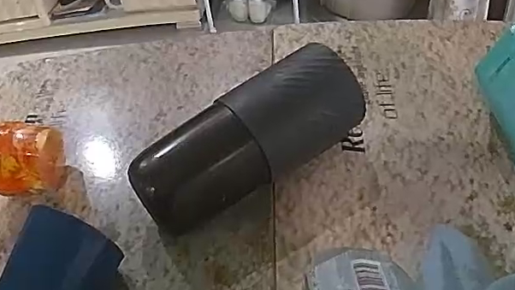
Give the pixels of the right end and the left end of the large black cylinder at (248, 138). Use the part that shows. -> (354, 75) and (143, 205)
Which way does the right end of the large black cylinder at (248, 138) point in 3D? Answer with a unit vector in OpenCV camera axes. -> x=0.82, y=-0.51, z=0.25
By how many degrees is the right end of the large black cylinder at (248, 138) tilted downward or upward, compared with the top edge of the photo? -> 32 deg up
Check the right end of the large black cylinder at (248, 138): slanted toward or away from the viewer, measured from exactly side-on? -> away
